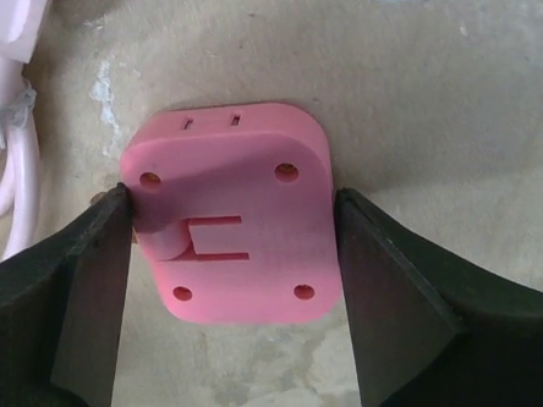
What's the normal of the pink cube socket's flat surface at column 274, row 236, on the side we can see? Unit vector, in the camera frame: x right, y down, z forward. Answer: (-0.08, 0.57, -0.82)
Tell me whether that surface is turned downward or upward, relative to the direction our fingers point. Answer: Up
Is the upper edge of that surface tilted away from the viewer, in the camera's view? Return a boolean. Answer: False
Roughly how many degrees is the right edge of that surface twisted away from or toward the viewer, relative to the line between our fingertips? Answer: Toward by 7 deg
